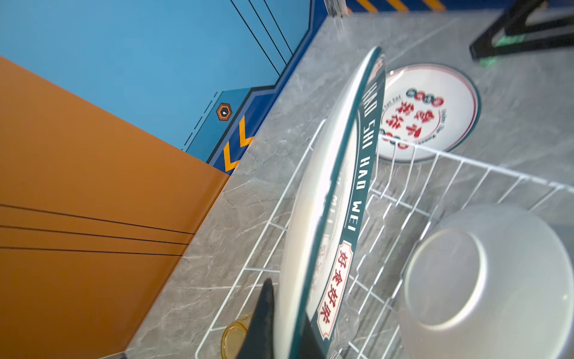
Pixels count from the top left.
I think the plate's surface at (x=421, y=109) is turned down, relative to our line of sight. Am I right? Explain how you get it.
Normal (right, down, forward): x=-0.49, y=-0.31, z=-0.82
Result: no

